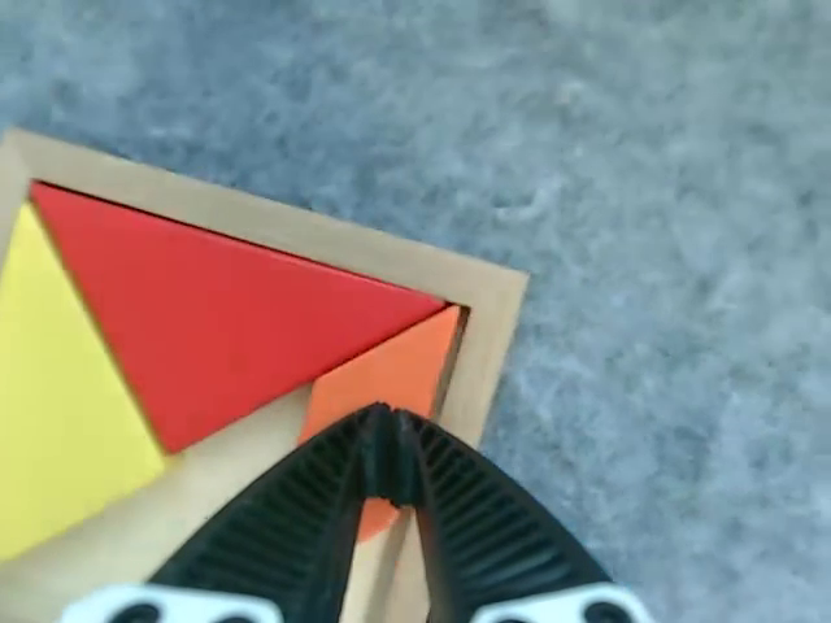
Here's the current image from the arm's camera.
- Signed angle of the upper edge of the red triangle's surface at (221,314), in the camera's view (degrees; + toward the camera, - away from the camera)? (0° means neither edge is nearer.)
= 1
